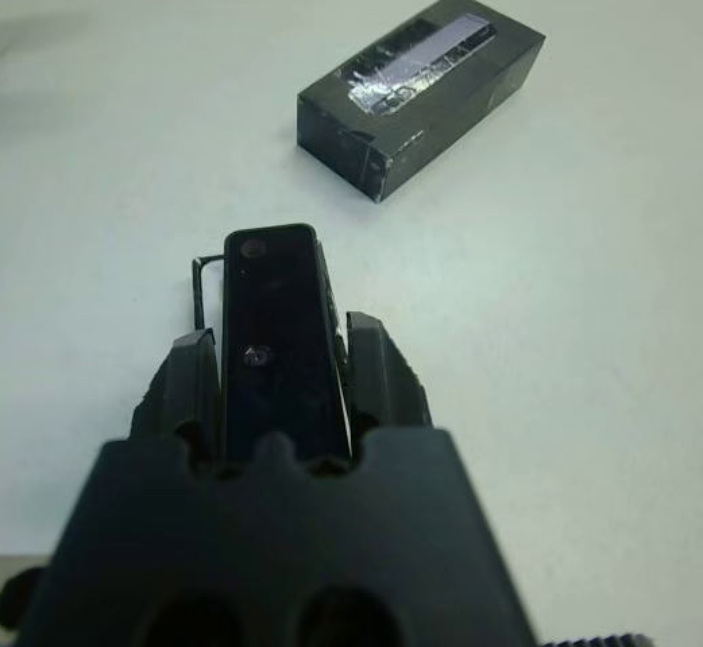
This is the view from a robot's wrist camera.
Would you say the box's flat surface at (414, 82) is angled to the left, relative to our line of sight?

Nope.

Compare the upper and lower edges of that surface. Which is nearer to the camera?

Lower.

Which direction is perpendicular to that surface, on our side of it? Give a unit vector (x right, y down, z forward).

x=0.12, y=-0.41, z=-0.90

